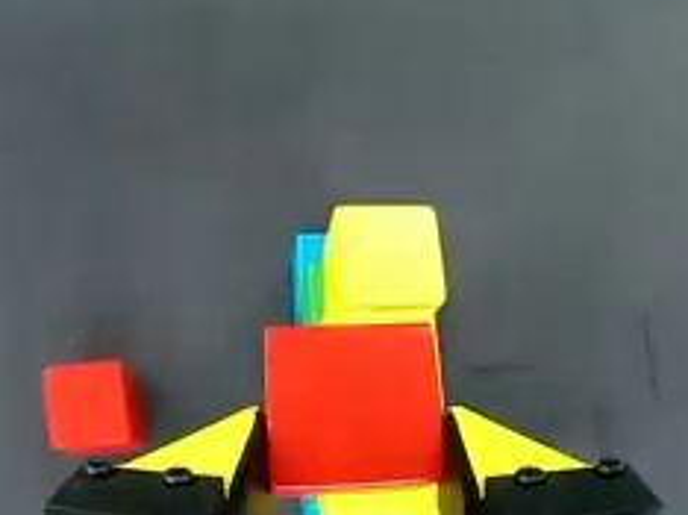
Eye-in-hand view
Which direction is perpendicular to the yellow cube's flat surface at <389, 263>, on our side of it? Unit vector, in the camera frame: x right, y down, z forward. x=0.10, y=-0.38, z=-0.92
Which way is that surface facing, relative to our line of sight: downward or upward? up
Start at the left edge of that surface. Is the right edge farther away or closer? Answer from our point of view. farther away
